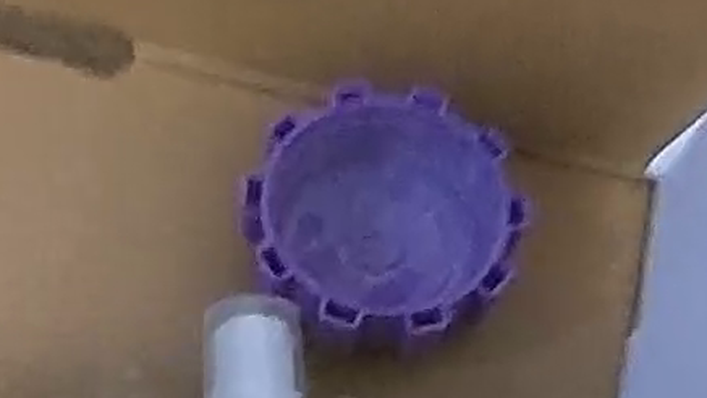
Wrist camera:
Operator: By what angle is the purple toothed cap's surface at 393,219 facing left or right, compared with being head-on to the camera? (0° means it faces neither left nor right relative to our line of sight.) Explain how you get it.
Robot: Normal (right, down, forward): x=0.03, y=-0.46, z=-0.89
Result: Right by 4 degrees.
